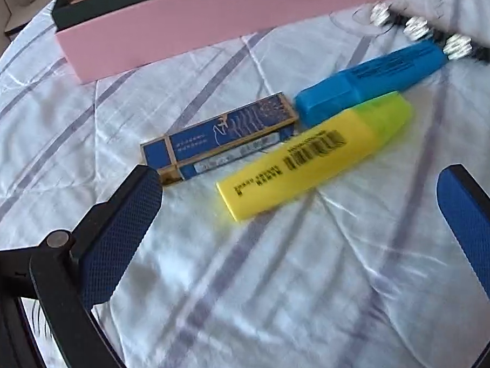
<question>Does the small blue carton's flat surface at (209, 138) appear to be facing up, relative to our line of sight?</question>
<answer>Yes</answer>
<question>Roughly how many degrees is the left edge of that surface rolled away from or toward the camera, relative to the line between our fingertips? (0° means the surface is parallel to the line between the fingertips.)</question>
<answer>1 degree toward the camera</answer>
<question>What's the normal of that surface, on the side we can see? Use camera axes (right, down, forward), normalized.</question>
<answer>[-0.09, -0.40, -0.91]</answer>
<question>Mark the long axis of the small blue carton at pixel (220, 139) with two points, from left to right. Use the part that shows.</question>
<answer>(145, 167) and (295, 110)</answer>
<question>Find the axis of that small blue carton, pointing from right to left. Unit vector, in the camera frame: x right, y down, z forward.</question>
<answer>[-0.92, 0.39, -0.08]</answer>
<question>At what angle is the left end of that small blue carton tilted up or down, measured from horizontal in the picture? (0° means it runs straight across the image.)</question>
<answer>21 degrees down</answer>
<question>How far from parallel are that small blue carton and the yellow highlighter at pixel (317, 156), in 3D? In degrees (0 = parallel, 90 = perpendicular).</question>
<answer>5 degrees</answer>
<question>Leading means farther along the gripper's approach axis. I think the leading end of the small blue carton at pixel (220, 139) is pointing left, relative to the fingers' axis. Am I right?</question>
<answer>No</answer>
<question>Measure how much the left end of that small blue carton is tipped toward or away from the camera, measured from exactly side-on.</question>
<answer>4 degrees toward the camera</answer>
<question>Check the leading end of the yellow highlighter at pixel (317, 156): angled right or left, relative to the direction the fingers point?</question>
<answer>Right</answer>
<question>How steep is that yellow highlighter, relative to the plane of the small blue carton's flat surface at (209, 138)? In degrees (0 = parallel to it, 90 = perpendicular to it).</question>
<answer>4 degrees</answer>
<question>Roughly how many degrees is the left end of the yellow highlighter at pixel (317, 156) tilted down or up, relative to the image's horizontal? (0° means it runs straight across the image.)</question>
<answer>30 degrees down</answer>
